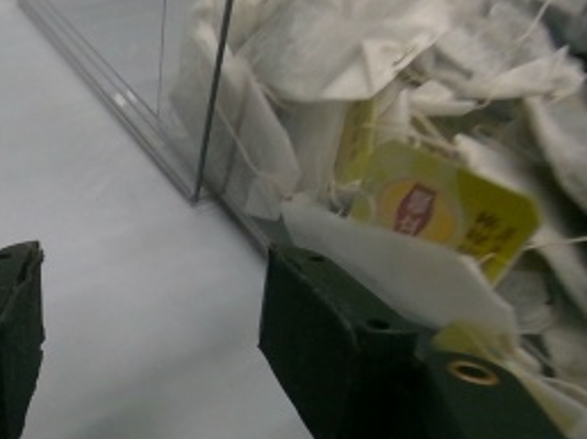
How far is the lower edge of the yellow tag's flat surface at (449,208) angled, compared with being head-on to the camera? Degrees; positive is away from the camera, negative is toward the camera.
19
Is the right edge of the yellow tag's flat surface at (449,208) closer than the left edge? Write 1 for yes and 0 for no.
1
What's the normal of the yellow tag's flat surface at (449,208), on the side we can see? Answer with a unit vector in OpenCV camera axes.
[-0.61, 0.31, -0.73]
